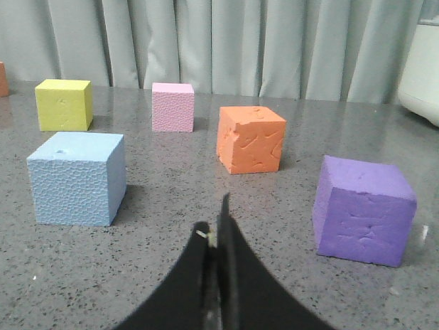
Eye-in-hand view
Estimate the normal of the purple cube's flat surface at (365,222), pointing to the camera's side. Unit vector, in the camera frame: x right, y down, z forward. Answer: [-0.18, 0.38, -0.91]
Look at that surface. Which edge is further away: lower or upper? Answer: the lower edge
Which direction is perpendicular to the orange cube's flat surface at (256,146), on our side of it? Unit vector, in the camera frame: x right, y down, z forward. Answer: [0.27, 0.42, -0.87]
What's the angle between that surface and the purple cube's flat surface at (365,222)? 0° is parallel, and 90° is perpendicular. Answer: 26 degrees
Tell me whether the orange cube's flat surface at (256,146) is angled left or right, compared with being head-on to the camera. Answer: right
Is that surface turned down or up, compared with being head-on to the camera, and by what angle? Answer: down by 24 degrees
